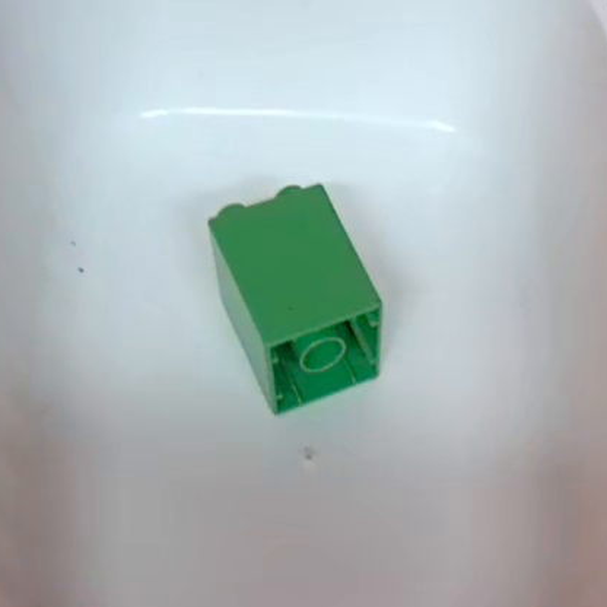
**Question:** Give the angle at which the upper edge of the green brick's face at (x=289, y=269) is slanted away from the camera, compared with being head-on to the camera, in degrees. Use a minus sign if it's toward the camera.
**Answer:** 37

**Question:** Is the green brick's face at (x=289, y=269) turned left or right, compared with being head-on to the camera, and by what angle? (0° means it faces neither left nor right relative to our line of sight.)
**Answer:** 3° left.

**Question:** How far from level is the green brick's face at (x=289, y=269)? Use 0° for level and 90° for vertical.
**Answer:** 0°.

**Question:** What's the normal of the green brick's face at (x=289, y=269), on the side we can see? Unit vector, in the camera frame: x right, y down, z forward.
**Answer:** [-0.03, -0.58, -0.82]

